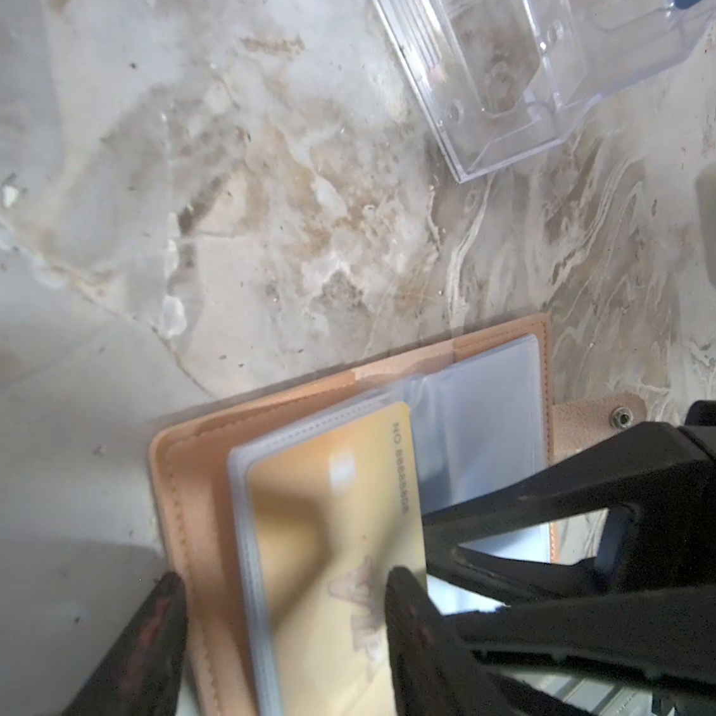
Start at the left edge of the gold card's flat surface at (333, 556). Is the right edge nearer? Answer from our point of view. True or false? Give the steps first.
Normal (right, down, forward): [0.66, 0.04, -0.75]
Result: False

